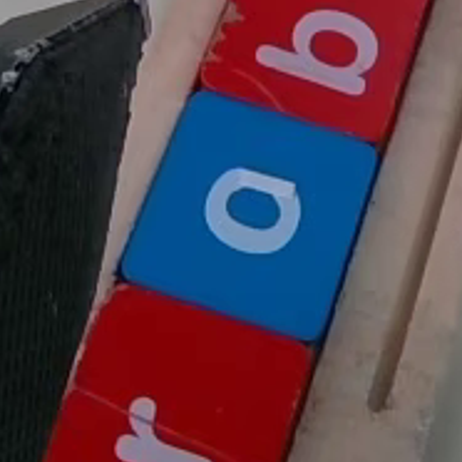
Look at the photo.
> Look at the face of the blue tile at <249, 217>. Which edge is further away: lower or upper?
The upper edge.
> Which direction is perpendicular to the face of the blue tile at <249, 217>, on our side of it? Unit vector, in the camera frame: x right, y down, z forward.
x=-0.01, y=-0.21, z=-0.98
